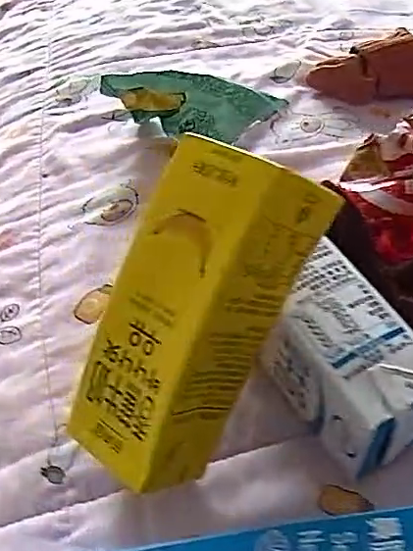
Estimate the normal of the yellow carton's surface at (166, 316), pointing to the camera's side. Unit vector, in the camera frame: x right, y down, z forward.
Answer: x=-0.64, y=-0.12, z=-0.76
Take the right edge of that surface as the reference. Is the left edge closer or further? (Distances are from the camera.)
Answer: further
